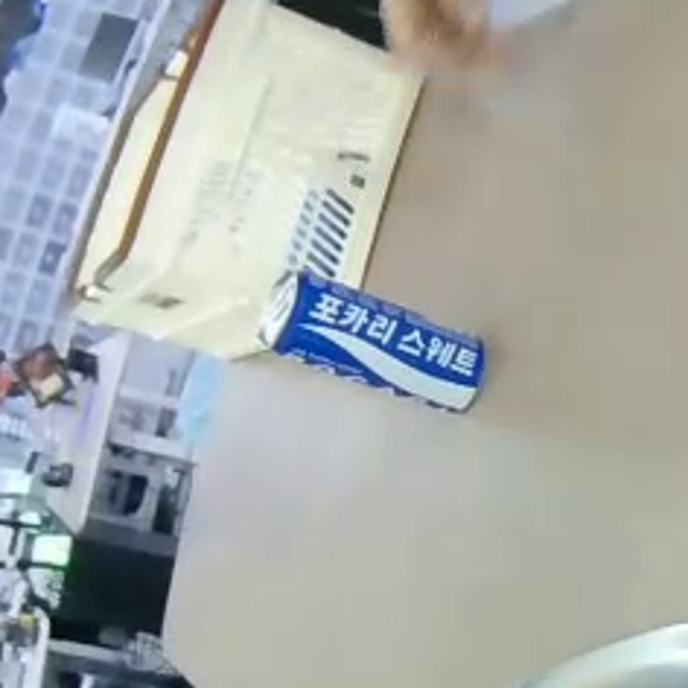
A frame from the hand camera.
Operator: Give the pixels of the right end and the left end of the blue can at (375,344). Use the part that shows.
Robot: (481,382) and (269,306)
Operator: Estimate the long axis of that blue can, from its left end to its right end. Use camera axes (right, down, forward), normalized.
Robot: [0.90, 0.32, 0.30]
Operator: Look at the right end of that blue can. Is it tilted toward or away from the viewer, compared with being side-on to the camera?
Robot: Away from the viewer.
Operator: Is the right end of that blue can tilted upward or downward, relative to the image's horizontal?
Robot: Downward.
